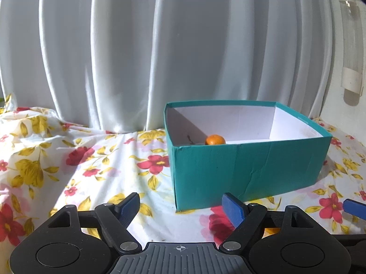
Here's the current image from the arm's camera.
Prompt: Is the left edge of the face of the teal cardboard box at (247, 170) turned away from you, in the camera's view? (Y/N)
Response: N

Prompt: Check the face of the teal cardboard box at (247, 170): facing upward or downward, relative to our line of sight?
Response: Down.

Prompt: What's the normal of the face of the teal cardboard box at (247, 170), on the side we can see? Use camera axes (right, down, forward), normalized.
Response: [0.12, 0.44, -0.89]

